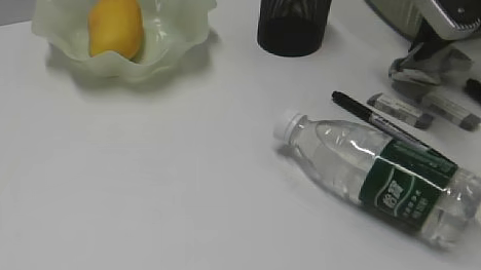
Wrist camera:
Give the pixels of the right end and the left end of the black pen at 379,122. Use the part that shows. 430,151 and 332,94
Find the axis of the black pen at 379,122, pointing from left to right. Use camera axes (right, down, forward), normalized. [0.68, 0.52, -0.52]
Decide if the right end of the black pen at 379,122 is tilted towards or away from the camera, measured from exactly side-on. towards
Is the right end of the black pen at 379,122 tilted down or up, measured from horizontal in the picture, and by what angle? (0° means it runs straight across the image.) down by 30 deg
